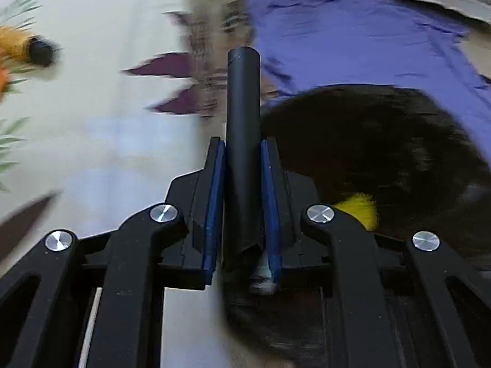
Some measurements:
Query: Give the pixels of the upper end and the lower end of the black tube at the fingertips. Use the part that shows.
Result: [242, 47] and [244, 270]
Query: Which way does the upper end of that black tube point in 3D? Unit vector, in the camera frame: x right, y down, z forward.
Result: [-0.01, -0.93, 0.36]
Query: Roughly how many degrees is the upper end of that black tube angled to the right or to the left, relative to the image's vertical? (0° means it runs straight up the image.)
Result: 0°
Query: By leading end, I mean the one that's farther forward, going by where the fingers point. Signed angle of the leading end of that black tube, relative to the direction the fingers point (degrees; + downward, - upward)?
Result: -34
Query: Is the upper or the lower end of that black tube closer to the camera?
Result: lower
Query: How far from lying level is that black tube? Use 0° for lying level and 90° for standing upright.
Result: 7°
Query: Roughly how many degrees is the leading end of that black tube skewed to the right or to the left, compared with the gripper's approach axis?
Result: 0°
